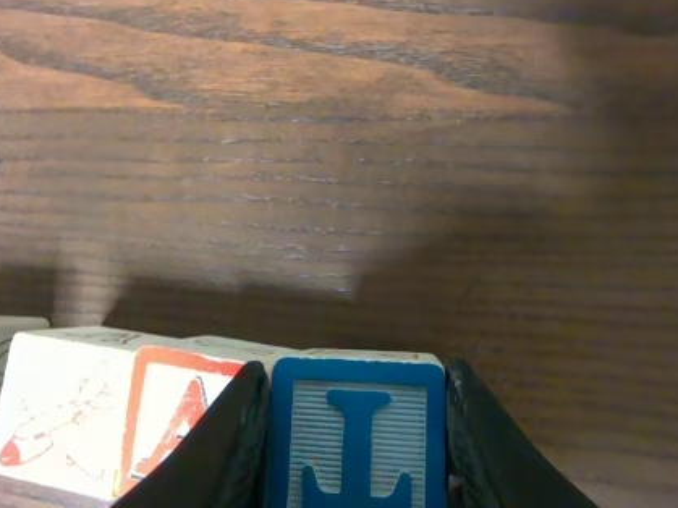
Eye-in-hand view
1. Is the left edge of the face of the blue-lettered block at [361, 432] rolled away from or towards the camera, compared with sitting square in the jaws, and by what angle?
0 degrees.
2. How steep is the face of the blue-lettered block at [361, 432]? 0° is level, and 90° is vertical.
12 degrees.
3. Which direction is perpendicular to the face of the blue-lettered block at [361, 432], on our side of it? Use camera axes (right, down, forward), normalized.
[-0.02, -0.16, -0.99]
